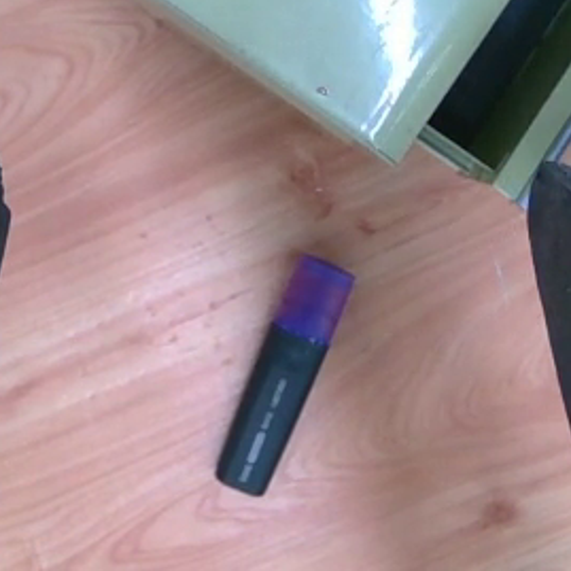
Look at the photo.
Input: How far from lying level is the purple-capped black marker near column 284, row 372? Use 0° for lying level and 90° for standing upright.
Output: 2°.
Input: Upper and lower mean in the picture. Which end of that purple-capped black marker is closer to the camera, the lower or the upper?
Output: Upper.
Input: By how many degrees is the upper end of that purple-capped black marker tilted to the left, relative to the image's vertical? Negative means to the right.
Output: -22
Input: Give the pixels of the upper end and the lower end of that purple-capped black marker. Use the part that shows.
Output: column 328, row 263 and column 236, row 489
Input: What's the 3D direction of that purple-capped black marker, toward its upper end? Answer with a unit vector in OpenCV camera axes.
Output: x=0.38, y=-0.90, z=-0.20
